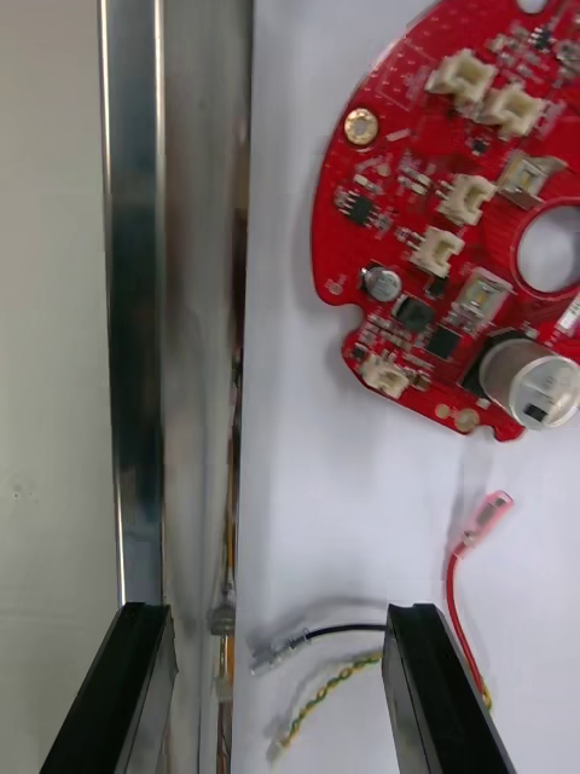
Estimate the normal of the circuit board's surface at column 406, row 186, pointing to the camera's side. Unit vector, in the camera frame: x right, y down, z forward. (0.07, 0.37, -0.93)
